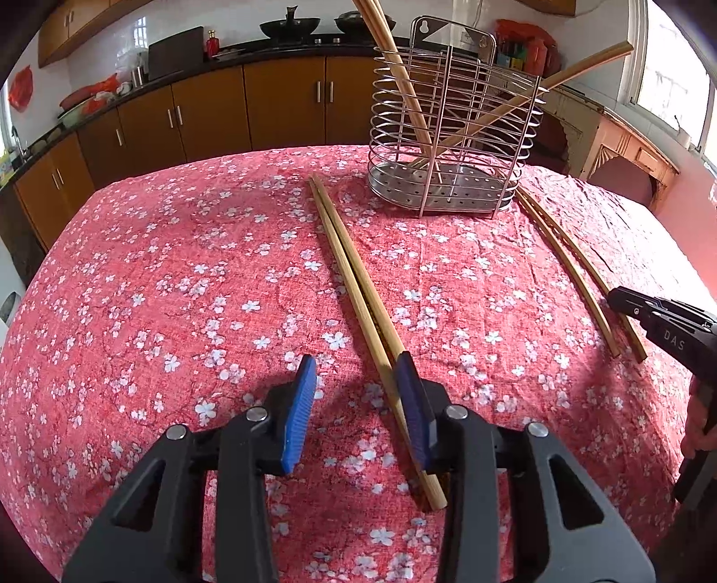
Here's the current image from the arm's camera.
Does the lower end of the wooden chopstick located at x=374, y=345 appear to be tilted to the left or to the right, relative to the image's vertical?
right
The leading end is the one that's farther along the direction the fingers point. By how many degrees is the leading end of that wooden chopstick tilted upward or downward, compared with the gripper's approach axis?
up by 37°
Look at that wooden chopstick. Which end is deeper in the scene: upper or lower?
upper
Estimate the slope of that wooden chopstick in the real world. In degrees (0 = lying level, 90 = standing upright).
1°
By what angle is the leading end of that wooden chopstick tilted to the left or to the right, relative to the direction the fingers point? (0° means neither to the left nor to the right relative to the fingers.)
left by 21°
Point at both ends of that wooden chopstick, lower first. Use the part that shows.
x=436, y=510 and x=312, y=178
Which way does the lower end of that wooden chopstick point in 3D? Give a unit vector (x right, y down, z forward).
(0.29, 0.76, -0.58)
